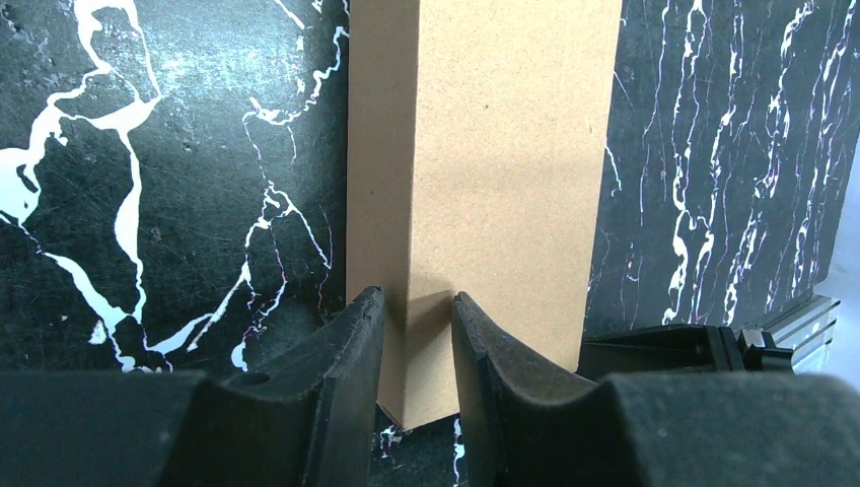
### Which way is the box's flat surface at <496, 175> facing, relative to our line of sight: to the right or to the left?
Right

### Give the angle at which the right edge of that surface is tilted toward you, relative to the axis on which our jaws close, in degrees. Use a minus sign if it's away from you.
-32

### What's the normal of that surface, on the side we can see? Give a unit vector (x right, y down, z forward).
(0.54, 0.20, -0.82)

